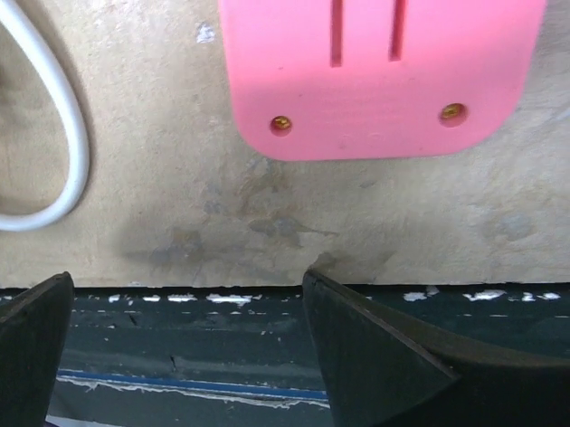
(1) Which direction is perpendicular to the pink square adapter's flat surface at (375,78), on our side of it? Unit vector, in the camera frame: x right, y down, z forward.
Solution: (-0.08, 0.54, -0.84)
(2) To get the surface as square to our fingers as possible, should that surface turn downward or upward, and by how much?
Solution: turn it 11 degrees down
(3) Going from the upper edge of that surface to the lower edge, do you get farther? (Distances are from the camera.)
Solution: yes
